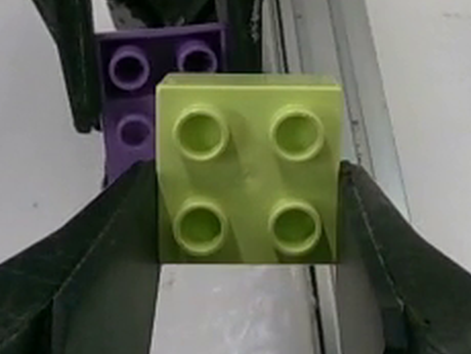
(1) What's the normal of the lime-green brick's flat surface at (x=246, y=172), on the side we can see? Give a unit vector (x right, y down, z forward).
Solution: (-0.05, 0.22, -0.97)
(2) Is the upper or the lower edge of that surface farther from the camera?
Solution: Lower.
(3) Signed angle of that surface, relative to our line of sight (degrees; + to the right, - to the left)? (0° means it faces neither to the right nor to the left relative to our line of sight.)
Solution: -2
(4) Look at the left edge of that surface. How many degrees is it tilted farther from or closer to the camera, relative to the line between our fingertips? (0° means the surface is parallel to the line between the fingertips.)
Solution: 1 degree closer.
